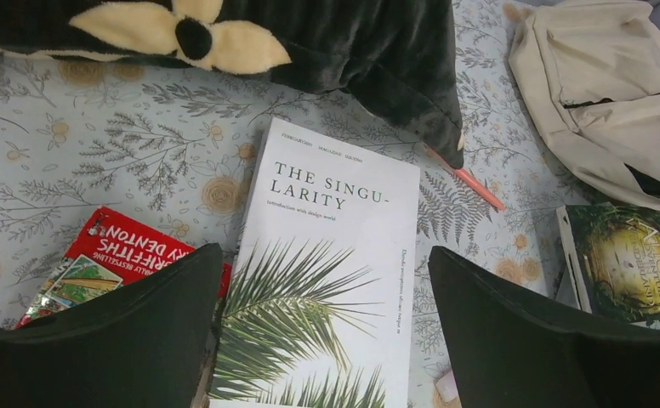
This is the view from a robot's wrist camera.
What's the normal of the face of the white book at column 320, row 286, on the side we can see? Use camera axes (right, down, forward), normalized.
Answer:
x=0.36, y=-0.30, z=-0.88
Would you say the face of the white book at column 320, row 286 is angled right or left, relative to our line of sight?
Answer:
right
